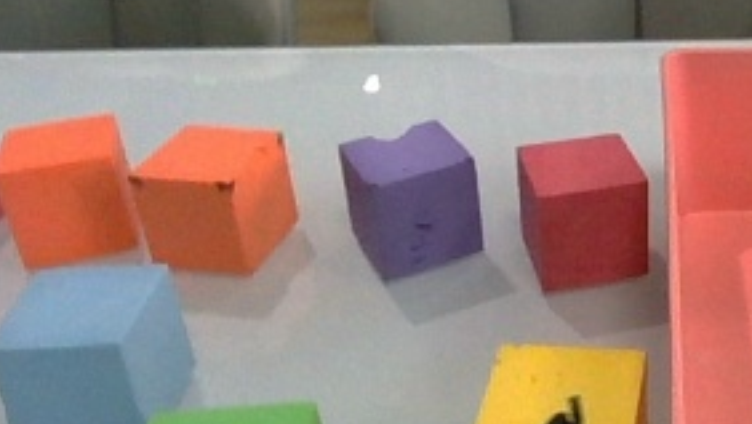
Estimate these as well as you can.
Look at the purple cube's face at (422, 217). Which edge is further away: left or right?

The right edge.

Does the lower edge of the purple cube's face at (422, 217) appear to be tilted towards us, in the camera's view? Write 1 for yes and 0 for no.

0

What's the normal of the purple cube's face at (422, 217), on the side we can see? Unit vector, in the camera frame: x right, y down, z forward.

[0.31, 0.48, -0.82]

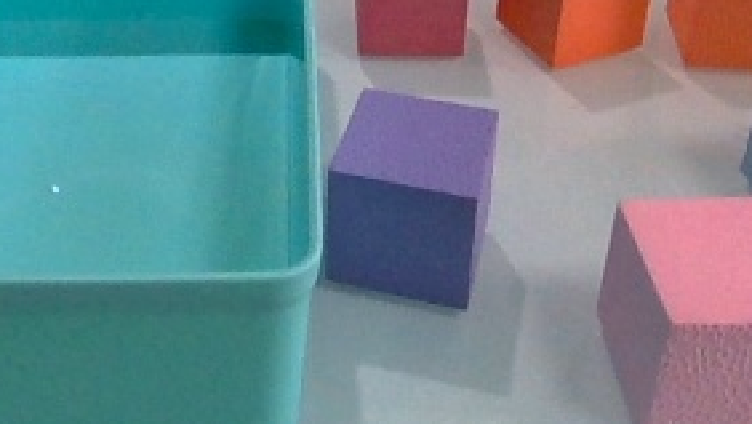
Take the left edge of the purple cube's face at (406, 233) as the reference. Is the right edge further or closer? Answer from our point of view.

Closer.

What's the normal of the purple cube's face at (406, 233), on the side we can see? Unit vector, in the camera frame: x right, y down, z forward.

[-0.21, 0.64, -0.74]

